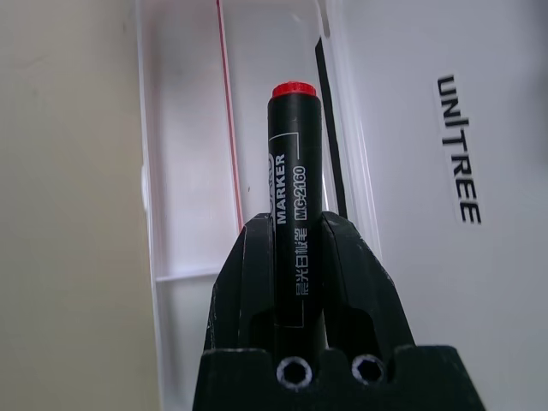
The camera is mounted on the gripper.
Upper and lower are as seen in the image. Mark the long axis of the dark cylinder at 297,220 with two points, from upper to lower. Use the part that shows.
298,82 and 296,363
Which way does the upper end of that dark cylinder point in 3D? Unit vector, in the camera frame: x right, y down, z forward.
[0.02, -1.00, 0.08]
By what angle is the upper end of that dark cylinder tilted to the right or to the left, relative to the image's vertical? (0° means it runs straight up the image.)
To the right by 1 deg.
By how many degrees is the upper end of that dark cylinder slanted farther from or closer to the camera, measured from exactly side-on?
Farther from the camera by 3 deg.
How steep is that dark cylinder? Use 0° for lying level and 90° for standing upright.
5 deg.
